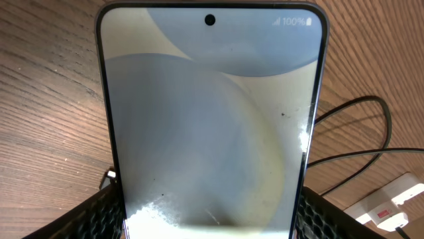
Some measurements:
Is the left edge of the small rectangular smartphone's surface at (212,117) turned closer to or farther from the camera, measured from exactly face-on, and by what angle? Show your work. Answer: Normal (right, down, forward): [-0.02, 0.32, -0.95]
Result: 1° farther from the camera.
